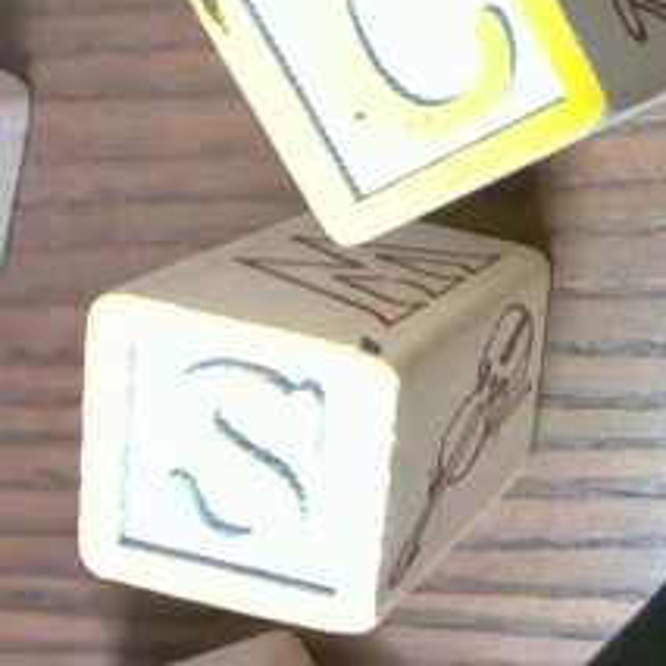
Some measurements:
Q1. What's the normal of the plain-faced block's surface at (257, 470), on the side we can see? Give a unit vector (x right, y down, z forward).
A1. [-0.58, 0.35, -0.74]

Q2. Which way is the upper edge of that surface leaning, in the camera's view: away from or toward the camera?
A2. Toward.

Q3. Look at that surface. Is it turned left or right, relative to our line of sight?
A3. Left.

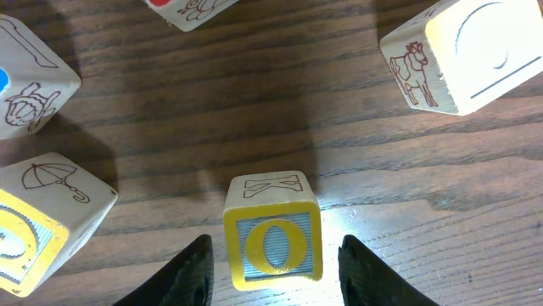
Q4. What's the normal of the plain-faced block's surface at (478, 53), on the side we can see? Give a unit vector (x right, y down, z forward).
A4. [0.02, 0.28, -0.96]

